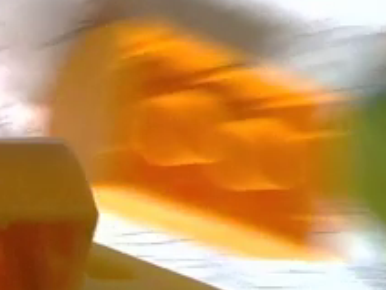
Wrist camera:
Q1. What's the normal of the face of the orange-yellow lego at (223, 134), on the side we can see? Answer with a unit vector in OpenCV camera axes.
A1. [0.61, -0.08, -0.79]

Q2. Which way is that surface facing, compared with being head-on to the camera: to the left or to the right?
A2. To the right

